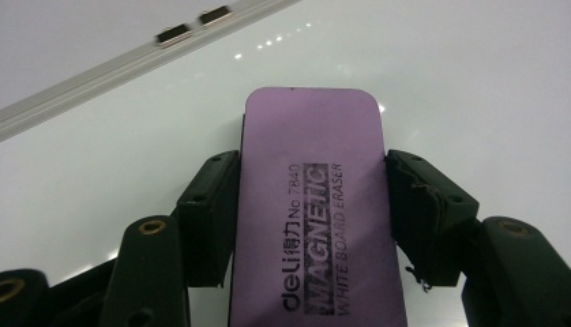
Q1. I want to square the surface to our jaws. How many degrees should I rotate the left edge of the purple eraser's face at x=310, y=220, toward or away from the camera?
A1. turn it away from the camera by 2°

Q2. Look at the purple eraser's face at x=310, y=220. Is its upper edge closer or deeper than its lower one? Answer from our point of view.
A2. deeper

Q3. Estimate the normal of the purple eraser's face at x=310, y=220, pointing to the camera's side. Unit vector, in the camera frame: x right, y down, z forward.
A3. x=0.03, y=-0.41, z=-0.91

